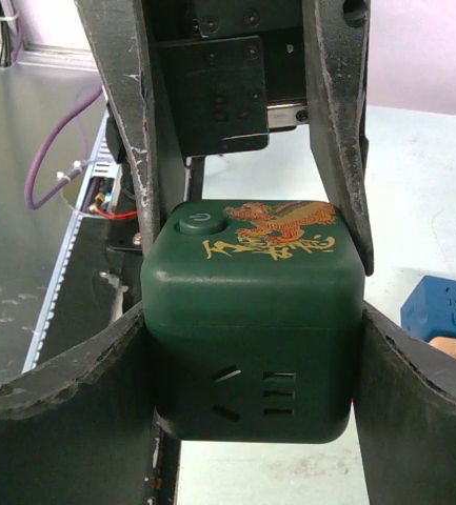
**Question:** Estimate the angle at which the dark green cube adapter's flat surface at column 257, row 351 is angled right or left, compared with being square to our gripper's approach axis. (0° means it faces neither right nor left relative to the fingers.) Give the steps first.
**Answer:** Normal (right, down, forward): x=-0.10, y=0.41, z=-0.91
Fingers: x=0.04, y=-0.77, z=0.63
Result: 3 degrees left.

